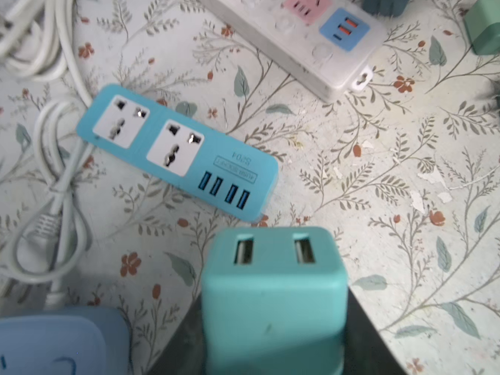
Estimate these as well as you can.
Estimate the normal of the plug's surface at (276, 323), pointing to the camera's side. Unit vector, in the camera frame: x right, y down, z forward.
(-0.06, 0.35, -0.94)
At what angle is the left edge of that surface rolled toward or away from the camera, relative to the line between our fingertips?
Toward the camera by 1 degree.
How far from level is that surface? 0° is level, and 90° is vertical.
30 degrees.
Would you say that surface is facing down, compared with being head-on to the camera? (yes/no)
Yes.
